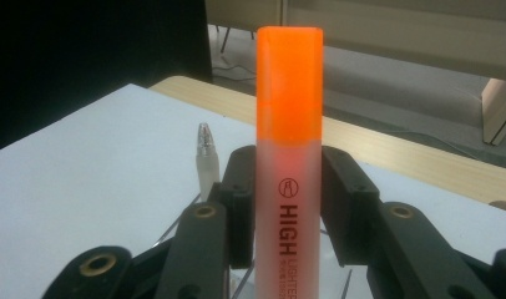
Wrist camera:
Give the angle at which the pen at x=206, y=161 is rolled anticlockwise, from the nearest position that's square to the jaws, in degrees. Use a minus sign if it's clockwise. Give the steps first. Ends: upper x=205, y=122; lower x=208, y=200
Axis, lower to upper (right, down, forward): x=-0.01, y=-0.99, z=-0.16
Fingers: x=0.03, y=-0.31, z=0.95
Result: 1
